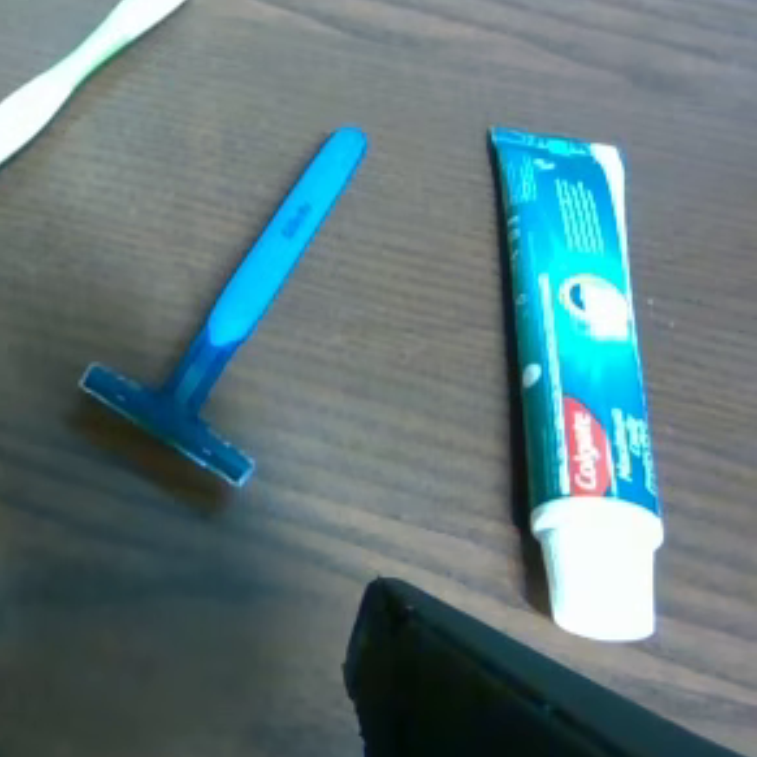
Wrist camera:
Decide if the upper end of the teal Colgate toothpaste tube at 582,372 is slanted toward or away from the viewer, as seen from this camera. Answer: Away from the viewer.
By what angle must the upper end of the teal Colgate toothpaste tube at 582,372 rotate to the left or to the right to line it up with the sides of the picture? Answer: Turn it 6° to the right.
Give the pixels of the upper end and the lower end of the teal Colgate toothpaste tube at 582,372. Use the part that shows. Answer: 554,117 and 610,641
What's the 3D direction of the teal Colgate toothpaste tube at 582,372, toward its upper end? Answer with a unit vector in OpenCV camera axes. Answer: (0.05, -0.82, 0.57)
